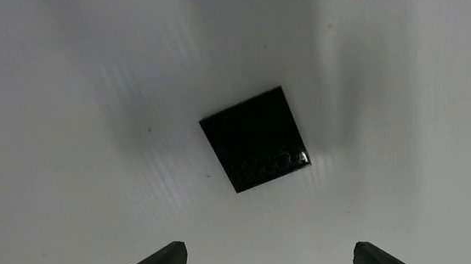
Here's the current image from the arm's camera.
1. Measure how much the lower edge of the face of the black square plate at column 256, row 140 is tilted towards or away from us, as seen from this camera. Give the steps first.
Normal (right, down, forward): [-0.09, 0.31, -0.95]
Result: away from us by 20 degrees
